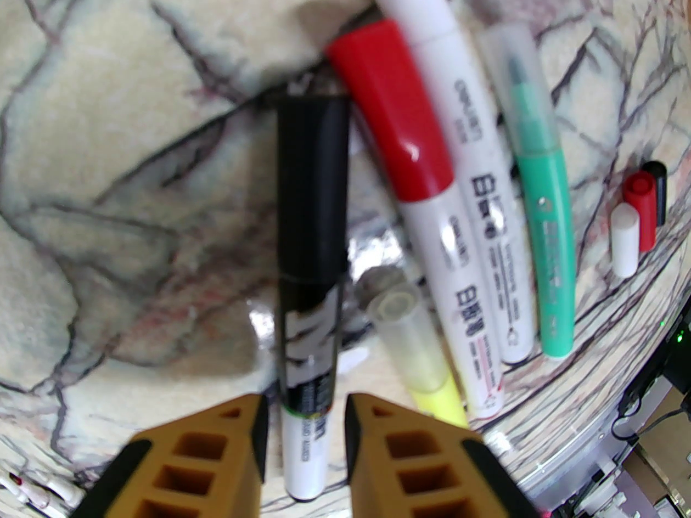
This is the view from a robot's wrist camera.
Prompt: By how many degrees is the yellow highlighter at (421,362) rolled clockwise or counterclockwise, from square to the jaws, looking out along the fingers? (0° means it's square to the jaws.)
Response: 31° CCW

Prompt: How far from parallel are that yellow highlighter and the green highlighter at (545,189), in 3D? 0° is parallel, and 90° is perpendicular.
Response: 5°

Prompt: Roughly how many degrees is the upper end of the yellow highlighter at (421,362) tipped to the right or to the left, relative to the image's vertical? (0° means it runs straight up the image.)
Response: 28° left

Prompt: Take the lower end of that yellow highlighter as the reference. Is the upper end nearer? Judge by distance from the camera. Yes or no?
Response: yes

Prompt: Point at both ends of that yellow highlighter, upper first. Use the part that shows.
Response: (383,291) and (457,432)

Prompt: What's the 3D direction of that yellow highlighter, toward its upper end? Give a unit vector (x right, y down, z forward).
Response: [-0.46, -0.78, -0.42]

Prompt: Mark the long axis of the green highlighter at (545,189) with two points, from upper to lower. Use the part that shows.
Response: (498,25) and (554,359)

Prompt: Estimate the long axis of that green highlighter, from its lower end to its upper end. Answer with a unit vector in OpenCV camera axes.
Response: [-0.40, -0.78, -0.48]

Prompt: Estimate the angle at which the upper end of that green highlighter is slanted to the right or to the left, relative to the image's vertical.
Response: 10° left

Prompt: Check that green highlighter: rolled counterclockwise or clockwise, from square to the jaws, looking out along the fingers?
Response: CCW

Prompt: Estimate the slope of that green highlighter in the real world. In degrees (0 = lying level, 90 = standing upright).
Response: 1°

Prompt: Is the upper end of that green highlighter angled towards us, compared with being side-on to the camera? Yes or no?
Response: yes

